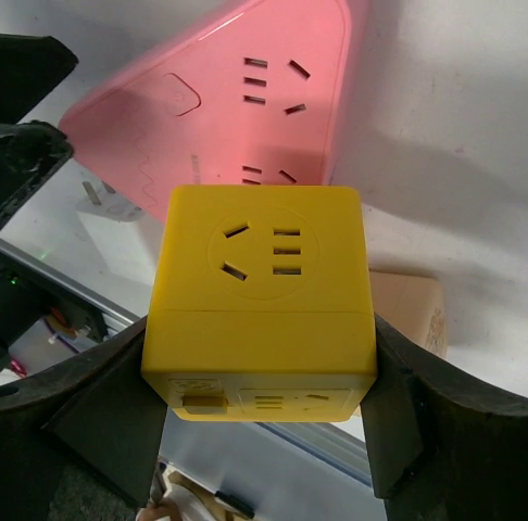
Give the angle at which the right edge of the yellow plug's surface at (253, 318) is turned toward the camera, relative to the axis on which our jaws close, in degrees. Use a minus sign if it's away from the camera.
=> -1
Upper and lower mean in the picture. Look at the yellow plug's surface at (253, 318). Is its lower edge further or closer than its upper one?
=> closer
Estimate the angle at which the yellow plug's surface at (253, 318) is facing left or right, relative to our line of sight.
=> left by 3°
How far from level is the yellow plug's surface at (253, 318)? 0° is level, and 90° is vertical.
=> 80°
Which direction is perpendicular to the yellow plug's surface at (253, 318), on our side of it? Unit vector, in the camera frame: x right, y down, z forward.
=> (-0.02, -0.51, -0.86)
